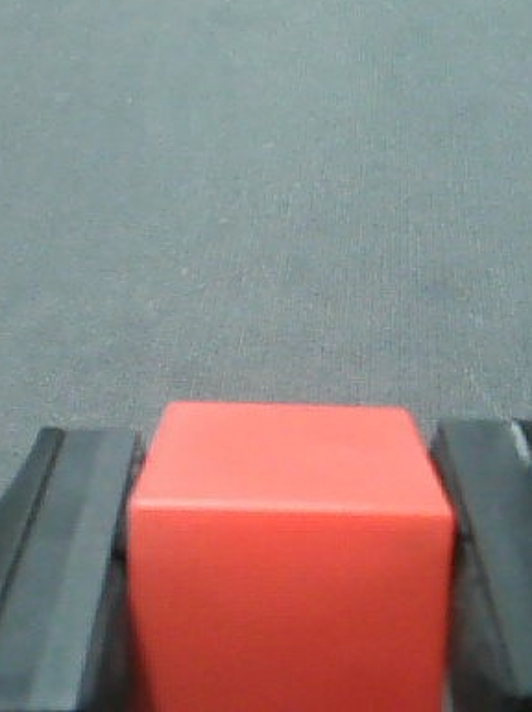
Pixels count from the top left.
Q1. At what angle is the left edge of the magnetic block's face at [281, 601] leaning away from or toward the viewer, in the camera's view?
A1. 1 degree toward.

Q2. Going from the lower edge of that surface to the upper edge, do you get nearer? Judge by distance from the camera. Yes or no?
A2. Yes.

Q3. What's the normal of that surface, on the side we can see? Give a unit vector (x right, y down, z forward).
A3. (-0.01, 0.31, -0.95)

